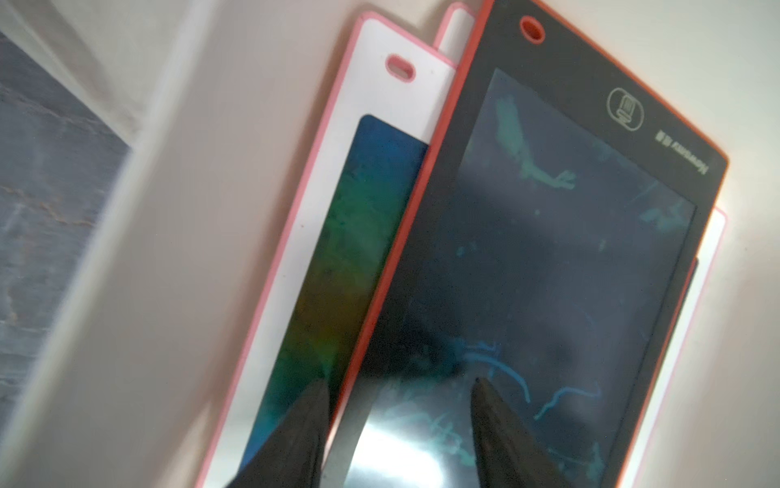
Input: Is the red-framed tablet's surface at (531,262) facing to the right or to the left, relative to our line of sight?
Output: Right.
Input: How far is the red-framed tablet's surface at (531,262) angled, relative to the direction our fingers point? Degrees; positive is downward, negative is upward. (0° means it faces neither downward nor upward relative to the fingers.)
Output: -22
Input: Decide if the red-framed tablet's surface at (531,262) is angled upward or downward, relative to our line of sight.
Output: Down.
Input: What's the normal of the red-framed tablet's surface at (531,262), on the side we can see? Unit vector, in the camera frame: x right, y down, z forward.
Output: [0.21, 0.08, -0.97]
